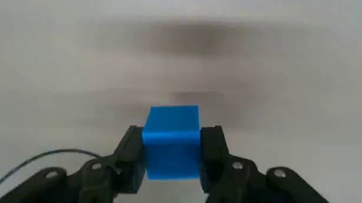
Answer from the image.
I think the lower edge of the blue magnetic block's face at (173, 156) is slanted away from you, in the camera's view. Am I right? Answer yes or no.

Yes.

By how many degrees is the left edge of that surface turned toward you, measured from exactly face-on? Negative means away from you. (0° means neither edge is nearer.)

-4

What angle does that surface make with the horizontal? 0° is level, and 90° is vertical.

2 degrees.

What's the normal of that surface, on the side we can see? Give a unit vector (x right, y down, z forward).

(-0.03, 0.47, -0.88)

